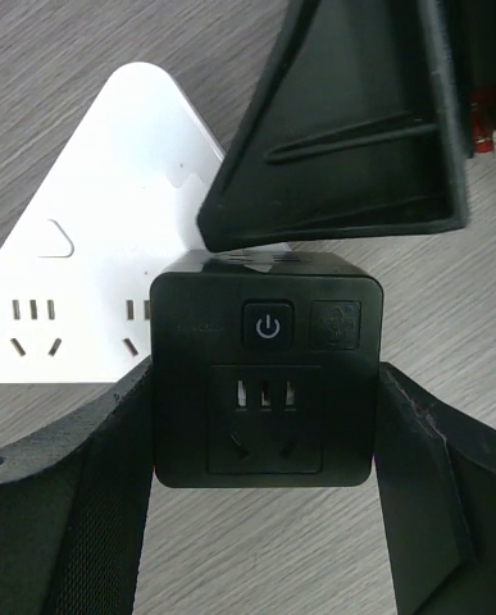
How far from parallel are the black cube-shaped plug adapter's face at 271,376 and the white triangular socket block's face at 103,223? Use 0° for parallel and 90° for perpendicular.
1 degree
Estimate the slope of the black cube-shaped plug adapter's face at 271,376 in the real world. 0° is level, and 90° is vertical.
7 degrees
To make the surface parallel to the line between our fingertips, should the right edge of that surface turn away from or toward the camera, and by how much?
Turn it away from the camera by 1 degree
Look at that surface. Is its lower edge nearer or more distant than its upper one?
More distant
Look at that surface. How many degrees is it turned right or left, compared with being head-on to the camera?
Left by 2 degrees
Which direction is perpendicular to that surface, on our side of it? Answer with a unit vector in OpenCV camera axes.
x=-0.07, y=0.17, z=-0.98
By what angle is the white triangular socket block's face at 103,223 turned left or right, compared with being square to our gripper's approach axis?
0 degrees
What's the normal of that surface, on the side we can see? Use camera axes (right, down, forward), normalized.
x=-0.06, y=0.17, z=-0.98
